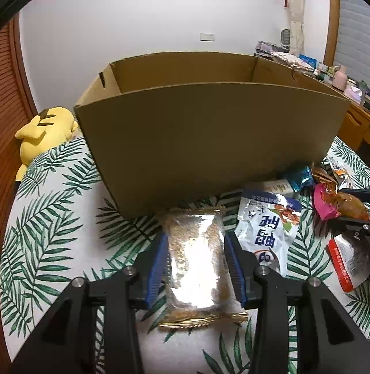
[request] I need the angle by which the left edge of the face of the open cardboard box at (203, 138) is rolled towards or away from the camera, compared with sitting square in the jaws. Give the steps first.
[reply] Normal (right, down, forward): [0.30, 0.74, -0.60]
Line between the fingertips: [1.00, 0.01, -0.05]
Result: Towards the camera by 20 degrees.
